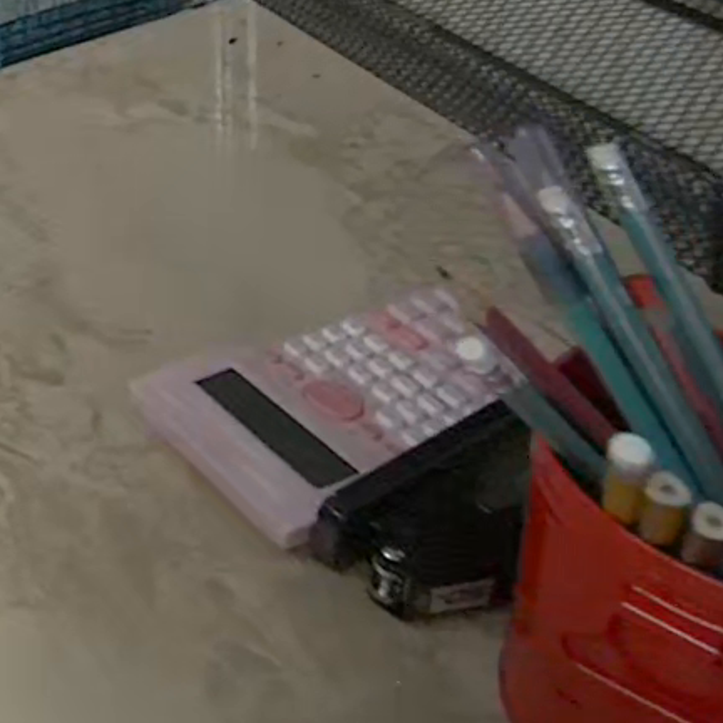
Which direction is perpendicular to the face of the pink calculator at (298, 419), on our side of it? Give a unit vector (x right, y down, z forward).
x=0.09, y=-0.76, z=-0.64

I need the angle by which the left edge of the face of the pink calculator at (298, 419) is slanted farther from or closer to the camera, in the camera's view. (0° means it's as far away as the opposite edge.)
Closer to the camera by 7°.

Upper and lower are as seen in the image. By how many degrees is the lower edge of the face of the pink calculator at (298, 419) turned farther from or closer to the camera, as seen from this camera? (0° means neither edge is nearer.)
Closer to the camera by 48°.

